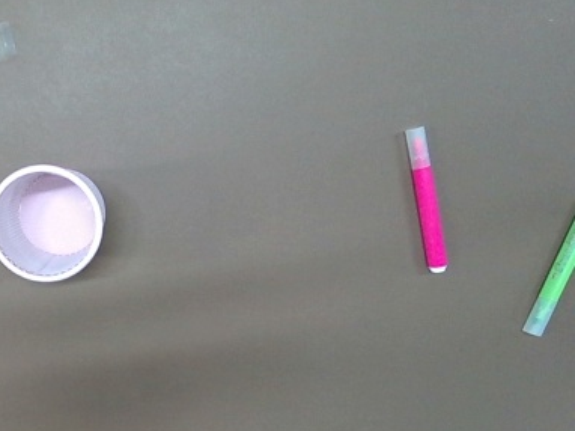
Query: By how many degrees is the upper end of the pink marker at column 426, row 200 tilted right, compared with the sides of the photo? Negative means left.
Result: -10
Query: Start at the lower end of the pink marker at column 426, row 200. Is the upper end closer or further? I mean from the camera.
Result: Closer.
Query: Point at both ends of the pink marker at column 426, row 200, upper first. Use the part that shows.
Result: column 414, row 128 and column 439, row 272
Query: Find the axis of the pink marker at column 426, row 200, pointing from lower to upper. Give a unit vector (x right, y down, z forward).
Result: x=-0.22, y=-0.97, z=-0.14
